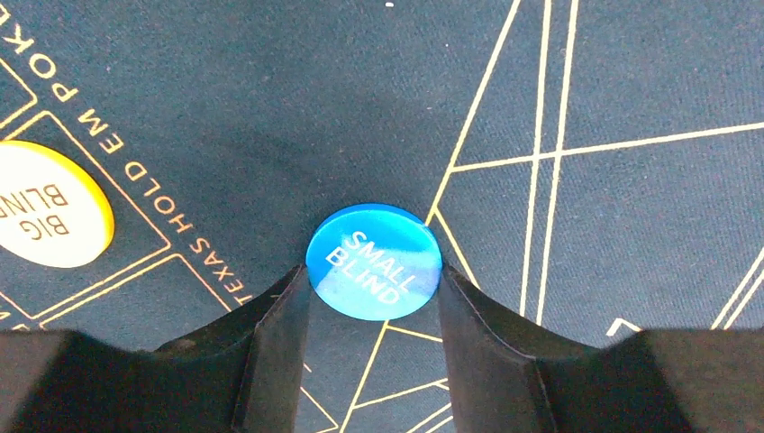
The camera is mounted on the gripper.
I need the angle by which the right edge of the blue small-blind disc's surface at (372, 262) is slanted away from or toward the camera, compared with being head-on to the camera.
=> 5° toward
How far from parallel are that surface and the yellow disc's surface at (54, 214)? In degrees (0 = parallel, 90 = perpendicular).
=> 1°
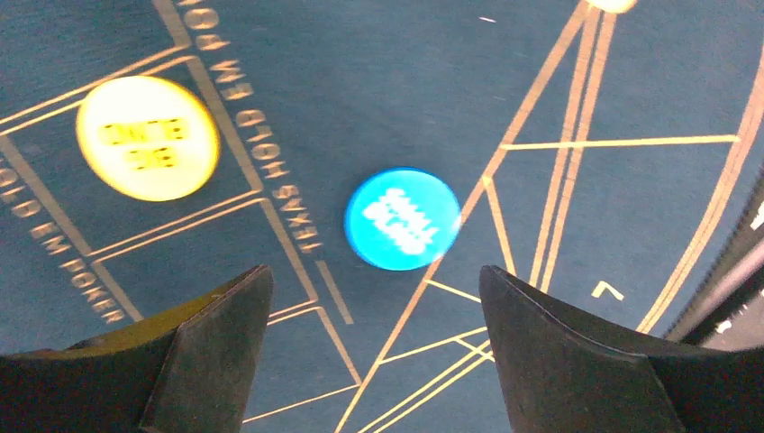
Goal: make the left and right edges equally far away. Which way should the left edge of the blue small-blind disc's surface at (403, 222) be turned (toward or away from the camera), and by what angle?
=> turn it 7° away from the camera
